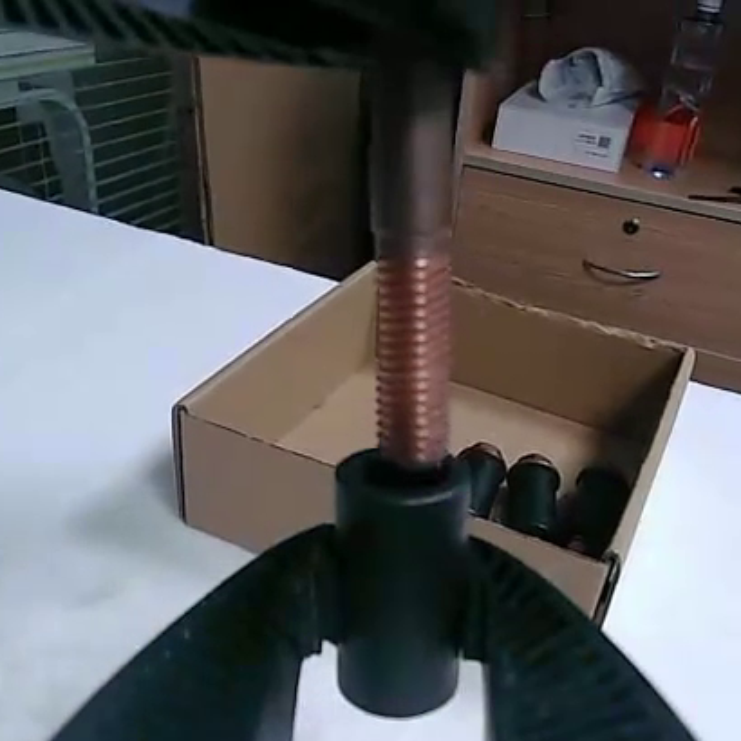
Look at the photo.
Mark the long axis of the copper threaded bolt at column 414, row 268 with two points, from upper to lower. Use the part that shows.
column 412, row 44 and column 416, row 468
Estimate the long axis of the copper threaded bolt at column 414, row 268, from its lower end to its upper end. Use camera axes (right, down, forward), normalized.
x=-0.02, y=-0.99, z=-0.17
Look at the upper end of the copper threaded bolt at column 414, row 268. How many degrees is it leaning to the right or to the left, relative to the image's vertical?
1° left
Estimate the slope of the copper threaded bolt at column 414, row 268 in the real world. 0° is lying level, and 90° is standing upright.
69°
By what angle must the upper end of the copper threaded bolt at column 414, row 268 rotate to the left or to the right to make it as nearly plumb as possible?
Turn it 9° right
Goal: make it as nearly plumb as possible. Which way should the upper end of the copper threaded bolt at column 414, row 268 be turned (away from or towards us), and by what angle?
Turn it 19° towards us
